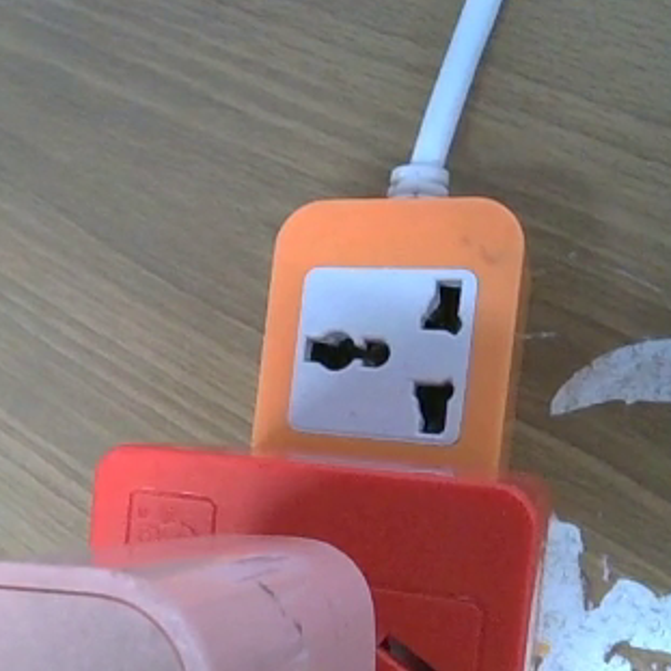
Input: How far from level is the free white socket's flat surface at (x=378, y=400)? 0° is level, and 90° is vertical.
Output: 2 degrees
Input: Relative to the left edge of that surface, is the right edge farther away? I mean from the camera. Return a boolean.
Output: False
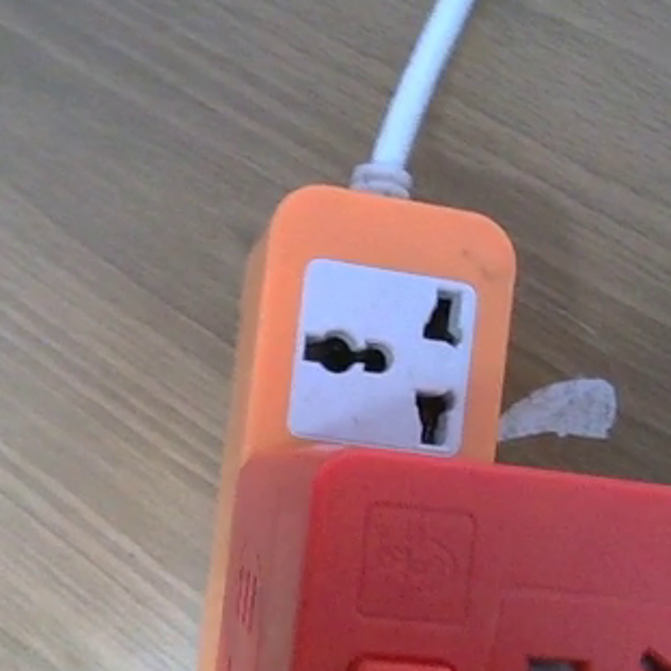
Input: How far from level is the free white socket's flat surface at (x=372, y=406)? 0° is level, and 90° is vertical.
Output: 19 degrees
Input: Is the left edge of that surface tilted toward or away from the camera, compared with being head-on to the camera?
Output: Toward the camera
